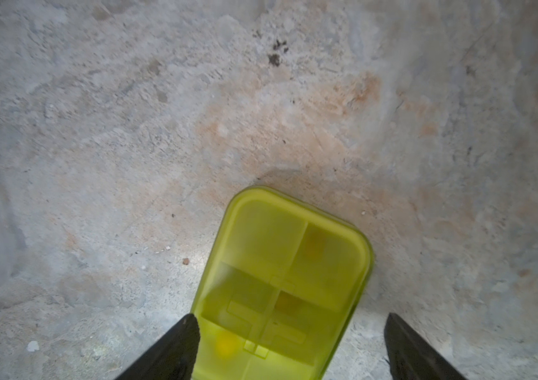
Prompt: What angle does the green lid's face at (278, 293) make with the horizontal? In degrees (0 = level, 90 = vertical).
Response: 3 degrees

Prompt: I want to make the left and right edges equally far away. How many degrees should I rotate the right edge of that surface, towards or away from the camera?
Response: turn it 5 degrees away from the camera

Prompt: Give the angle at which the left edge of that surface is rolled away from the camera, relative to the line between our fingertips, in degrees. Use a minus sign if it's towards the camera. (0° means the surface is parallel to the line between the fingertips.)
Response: 2

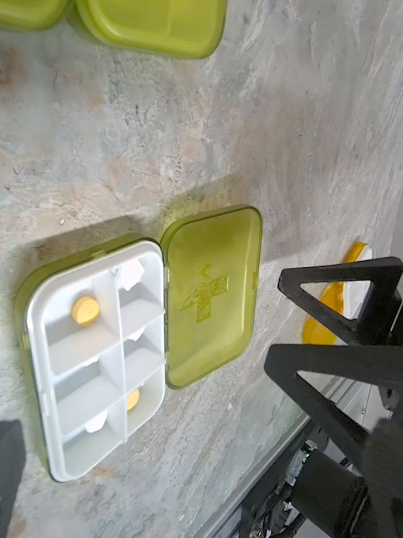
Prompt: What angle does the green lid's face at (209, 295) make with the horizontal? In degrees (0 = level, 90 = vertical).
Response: 1 degree

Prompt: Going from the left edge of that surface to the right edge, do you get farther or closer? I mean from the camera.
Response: farther

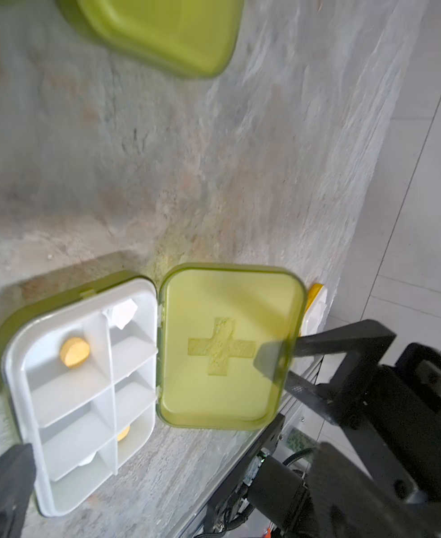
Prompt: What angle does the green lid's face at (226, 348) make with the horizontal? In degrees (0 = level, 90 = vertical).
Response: 43 degrees

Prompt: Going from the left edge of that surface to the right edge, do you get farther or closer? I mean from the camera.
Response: farther

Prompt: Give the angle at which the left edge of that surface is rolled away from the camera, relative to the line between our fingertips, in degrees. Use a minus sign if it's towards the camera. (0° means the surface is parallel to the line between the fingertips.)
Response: -4

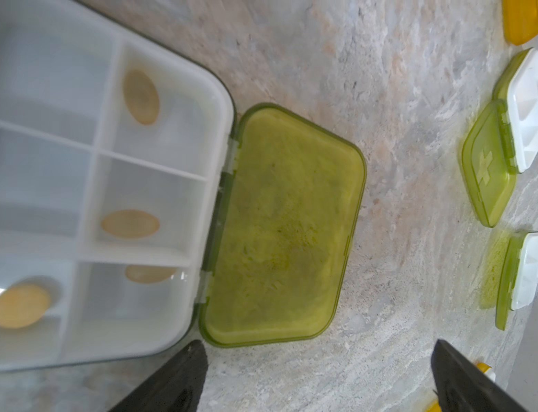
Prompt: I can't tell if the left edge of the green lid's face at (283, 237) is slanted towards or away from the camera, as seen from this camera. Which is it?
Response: towards the camera

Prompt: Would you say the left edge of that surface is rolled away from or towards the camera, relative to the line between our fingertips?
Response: towards the camera

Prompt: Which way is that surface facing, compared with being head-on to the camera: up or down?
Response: down

